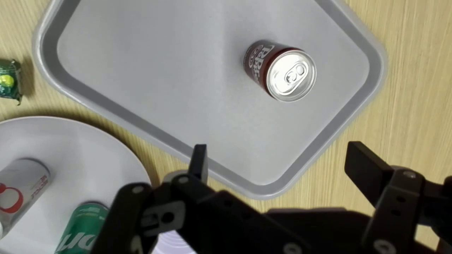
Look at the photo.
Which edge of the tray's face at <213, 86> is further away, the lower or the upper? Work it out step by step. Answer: Normal (right, down, forward): (0.16, 0.39, -0.91)
Result: Lower.
